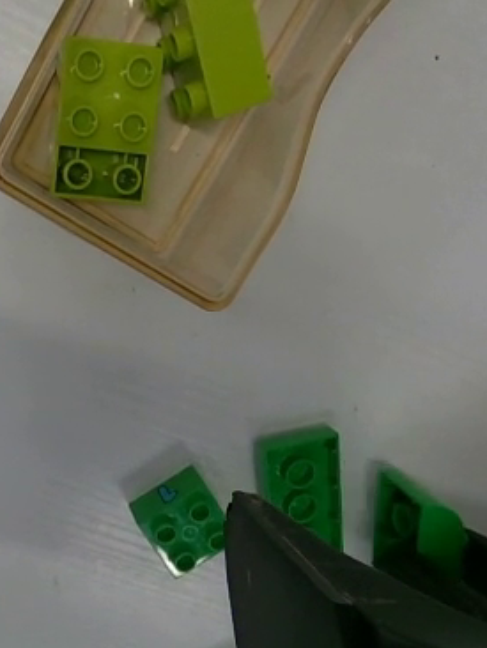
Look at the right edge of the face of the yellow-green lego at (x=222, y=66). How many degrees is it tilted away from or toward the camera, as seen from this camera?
18° away.
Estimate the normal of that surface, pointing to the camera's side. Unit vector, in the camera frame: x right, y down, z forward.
(0.33, 0.19, -0.92)
